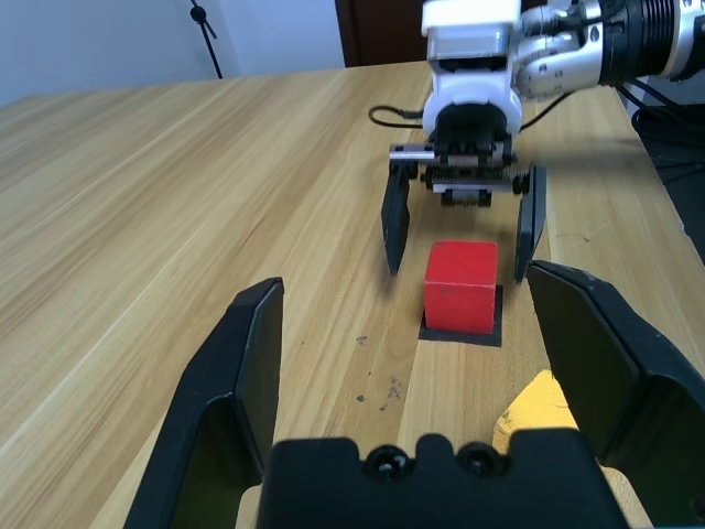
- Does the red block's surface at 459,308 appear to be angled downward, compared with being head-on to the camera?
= Yes
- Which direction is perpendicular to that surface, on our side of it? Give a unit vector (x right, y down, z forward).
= x=-0.28, y=0.64, z=-0.72
